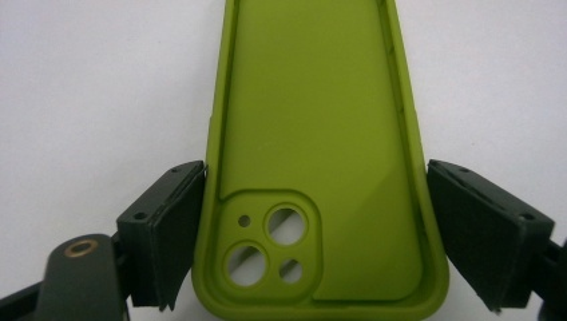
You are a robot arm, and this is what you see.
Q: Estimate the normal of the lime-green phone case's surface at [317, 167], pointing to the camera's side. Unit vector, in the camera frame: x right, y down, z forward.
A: (-0.02, -0.39, -0.92)
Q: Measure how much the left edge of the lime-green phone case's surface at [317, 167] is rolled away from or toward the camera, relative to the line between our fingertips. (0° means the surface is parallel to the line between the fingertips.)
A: away from the camera by 1°
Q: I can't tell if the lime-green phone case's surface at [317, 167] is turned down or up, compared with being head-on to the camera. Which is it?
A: up
